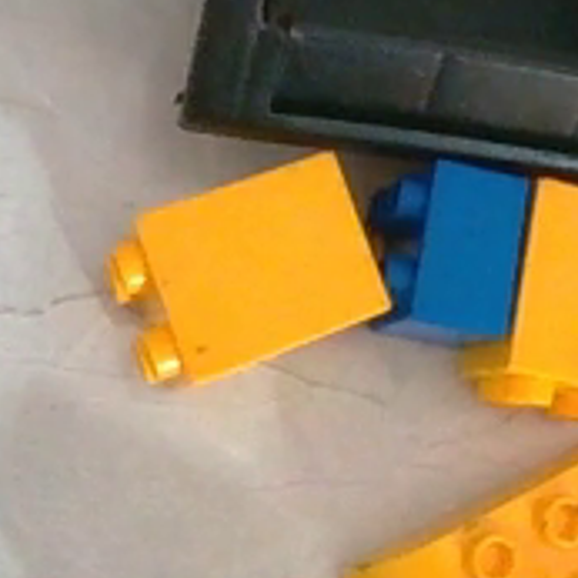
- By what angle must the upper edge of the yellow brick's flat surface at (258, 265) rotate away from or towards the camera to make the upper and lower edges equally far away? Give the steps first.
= Normal (right, down, forward): x=0.17, y=-0.11, z=-0.98
Result: Turn it 8° towards the camera
